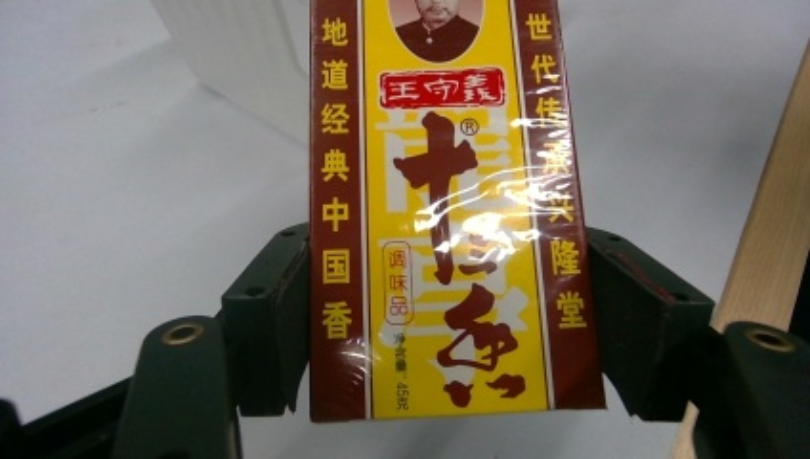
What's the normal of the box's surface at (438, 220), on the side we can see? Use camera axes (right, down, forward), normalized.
x=0.03, y=-0.18, z=-0.98
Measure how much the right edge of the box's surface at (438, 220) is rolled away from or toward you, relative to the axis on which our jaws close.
Away by 2 degrees
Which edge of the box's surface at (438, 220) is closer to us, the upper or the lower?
Lower
